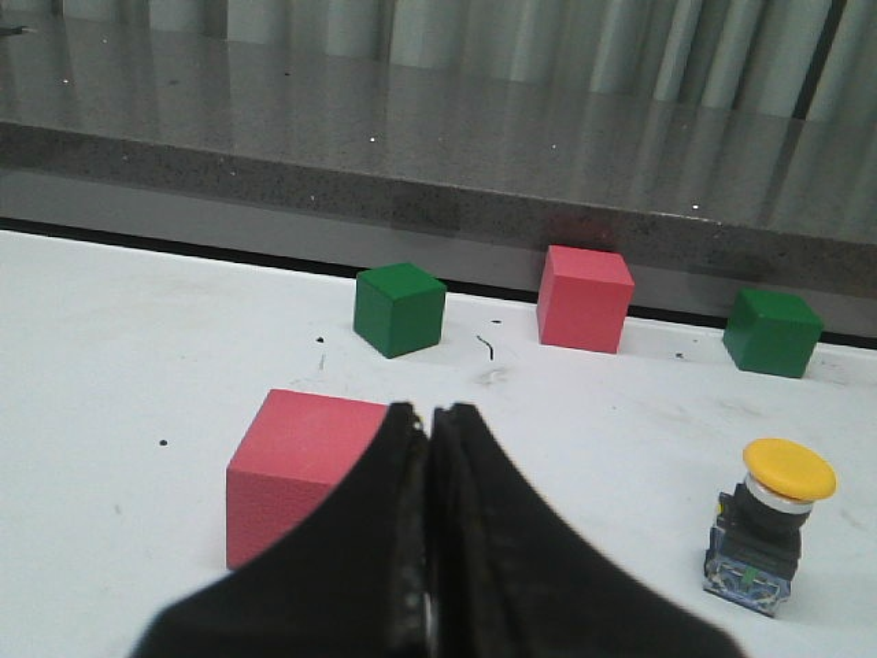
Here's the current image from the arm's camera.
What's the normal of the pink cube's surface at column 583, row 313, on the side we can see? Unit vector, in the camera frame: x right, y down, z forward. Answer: [-0.11, 0.49, -0.86]
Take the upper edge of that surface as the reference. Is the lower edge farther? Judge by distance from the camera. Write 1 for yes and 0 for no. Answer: 1
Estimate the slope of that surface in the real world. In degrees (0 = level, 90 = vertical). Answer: 89°
